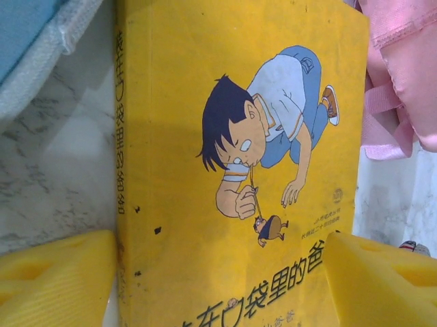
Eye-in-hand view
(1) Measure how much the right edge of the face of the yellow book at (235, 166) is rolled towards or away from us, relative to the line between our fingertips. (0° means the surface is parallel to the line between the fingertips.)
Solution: 38 degrees away from us
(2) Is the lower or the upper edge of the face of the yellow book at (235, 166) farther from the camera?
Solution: the lower edge
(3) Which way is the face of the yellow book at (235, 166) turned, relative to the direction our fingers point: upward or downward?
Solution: upward
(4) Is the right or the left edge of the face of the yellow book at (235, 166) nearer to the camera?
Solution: the left edge
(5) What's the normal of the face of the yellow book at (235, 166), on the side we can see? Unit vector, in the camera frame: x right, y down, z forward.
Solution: (0.60, 0.13, -0.79)
